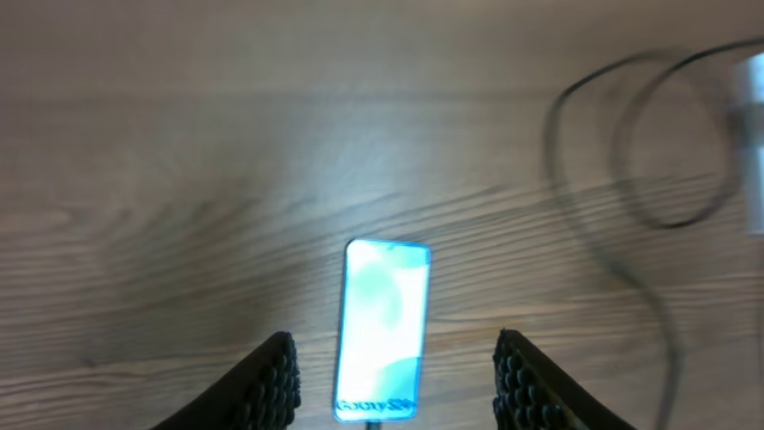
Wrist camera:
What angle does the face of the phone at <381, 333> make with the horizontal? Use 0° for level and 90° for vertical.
1°

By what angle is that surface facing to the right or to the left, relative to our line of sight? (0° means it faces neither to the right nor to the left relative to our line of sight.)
to the right by 13°

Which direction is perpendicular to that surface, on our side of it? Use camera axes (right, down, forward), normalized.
(0.21, -0.01, -0.98)

